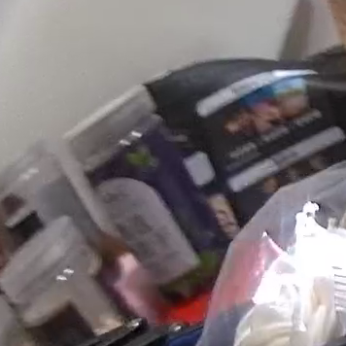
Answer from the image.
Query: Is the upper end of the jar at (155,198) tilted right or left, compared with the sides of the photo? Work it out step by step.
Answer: Ends: upper (106,106); lower (210,287)
Result: left
